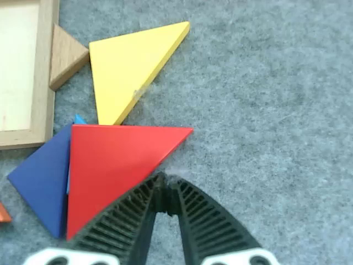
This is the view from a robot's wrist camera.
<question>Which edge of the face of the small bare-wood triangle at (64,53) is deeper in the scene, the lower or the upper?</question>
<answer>the upper edge</answer>
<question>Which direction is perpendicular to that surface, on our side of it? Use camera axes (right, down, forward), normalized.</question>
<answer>x=-0.03, y=-0.28, z=-0.96</answer>
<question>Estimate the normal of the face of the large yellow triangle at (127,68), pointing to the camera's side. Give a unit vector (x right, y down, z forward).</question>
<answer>x=-0.05, y=-0.26, z=-0.96</answer>
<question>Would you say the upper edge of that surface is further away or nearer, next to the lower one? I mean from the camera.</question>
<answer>further away</answer>
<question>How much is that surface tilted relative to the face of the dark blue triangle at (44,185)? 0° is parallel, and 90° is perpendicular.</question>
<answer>3°</answer>
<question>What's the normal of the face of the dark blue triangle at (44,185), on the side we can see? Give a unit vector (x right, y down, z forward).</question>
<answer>x=0.00, y=-0.28, z=-0.96</answer>
